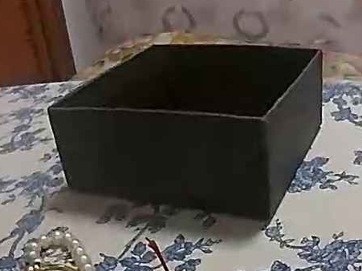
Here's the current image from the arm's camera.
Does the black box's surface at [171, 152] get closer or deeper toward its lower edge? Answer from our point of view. Deeper
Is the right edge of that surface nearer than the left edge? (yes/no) Yes
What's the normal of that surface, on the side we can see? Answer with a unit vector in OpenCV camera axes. x=-0.45, y=0.44, z=-0.77
